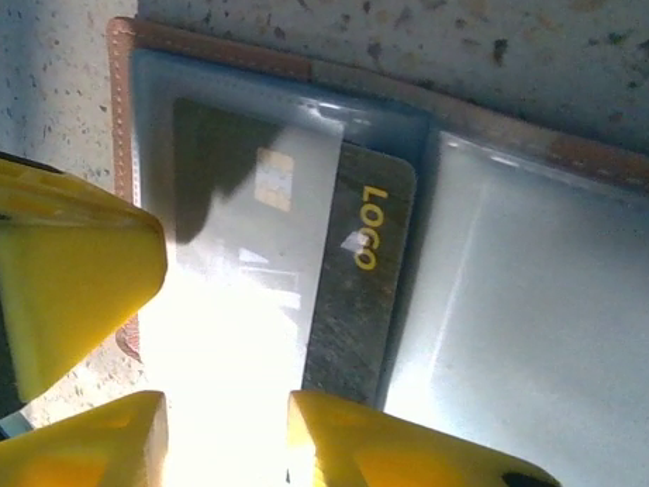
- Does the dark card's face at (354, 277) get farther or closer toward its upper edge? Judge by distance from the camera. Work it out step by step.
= Normal (right, down, forward): x=-0.59, y=0.33, z=-0.74
Result: closer
